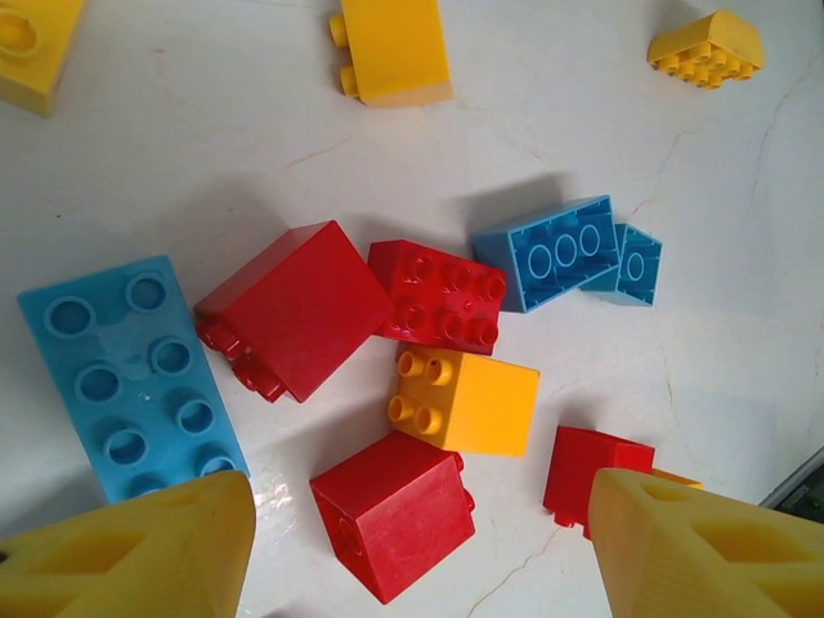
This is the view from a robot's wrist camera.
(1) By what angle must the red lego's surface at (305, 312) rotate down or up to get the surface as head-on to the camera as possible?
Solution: Turn it up by 3°.
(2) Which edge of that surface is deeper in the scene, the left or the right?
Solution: Right.
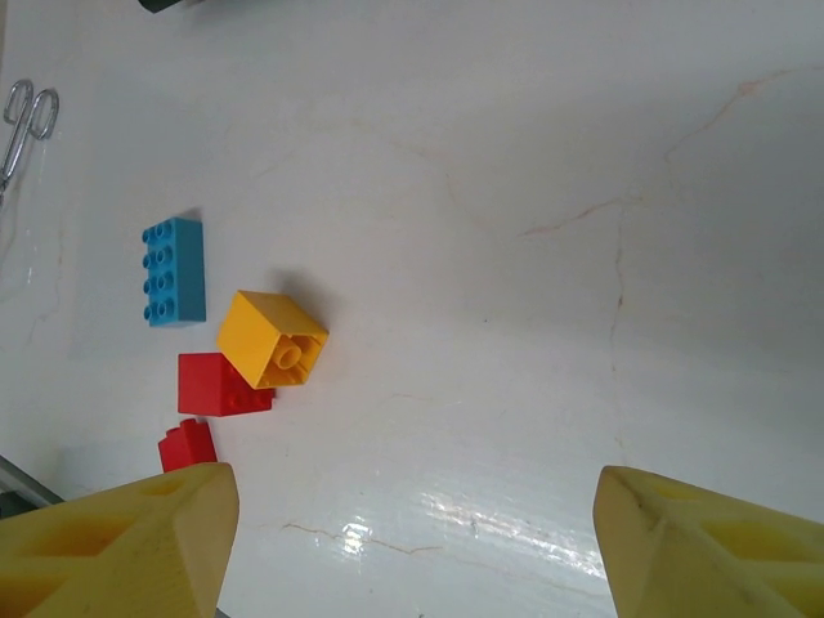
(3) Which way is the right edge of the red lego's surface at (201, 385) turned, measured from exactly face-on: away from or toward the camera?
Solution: Toward.
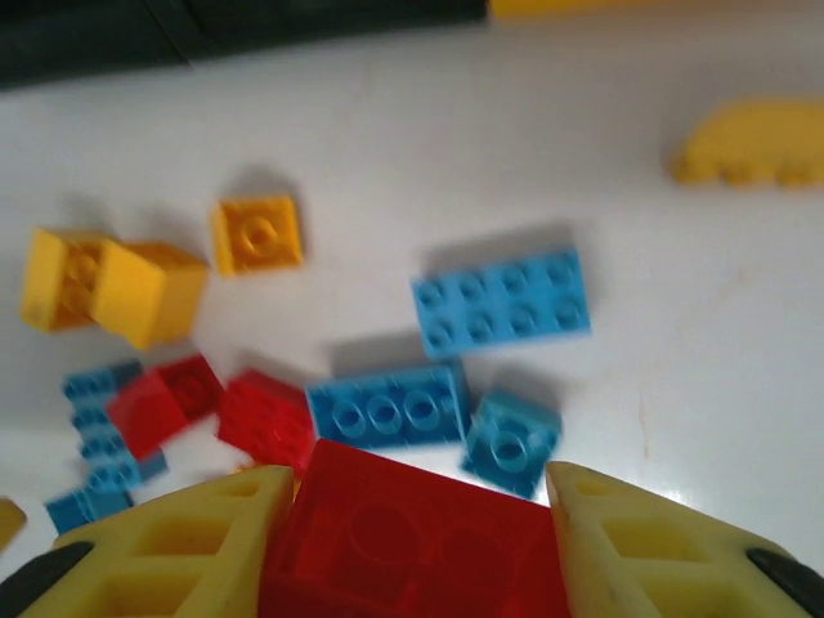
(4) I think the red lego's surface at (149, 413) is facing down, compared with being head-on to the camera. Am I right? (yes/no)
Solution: Yes.
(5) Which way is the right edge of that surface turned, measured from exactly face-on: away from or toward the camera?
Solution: Toward.
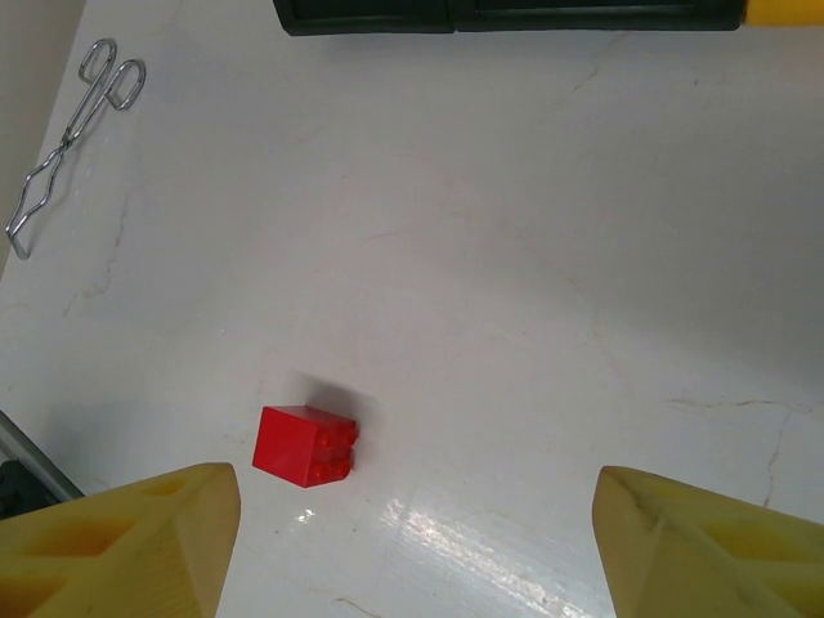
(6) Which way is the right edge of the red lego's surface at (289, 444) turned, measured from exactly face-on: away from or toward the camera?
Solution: Toward.
